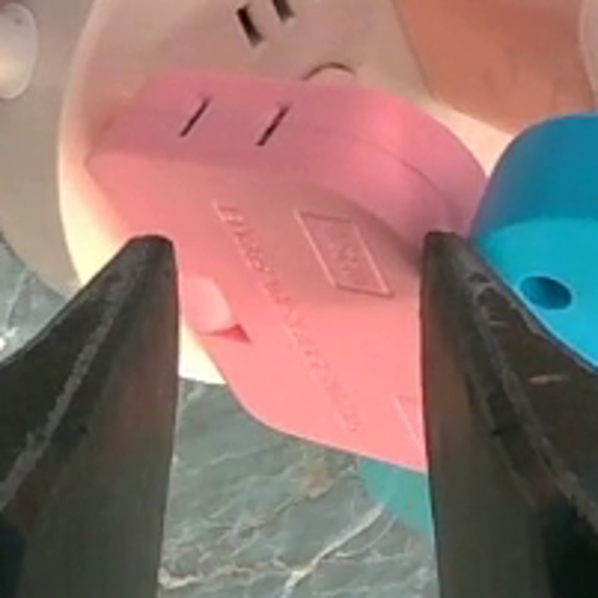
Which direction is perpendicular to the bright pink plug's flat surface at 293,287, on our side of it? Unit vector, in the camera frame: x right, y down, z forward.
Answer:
x=-0.55, y=0.67, z=-0.50
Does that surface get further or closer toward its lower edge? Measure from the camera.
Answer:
further
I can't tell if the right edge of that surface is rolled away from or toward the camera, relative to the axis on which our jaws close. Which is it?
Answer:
toward
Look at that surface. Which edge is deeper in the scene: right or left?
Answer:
left
